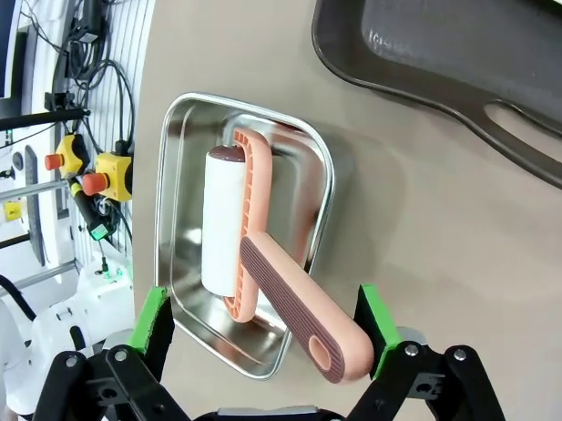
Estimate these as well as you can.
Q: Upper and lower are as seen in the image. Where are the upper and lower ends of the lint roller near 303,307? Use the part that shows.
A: 247,234 and 361,379
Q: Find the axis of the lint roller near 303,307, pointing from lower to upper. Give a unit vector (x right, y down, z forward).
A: [-0.41, -0.37, 0.83]
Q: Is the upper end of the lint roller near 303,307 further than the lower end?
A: Yes
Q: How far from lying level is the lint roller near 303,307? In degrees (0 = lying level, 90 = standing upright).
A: 33°
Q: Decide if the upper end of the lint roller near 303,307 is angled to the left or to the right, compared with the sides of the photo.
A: Left
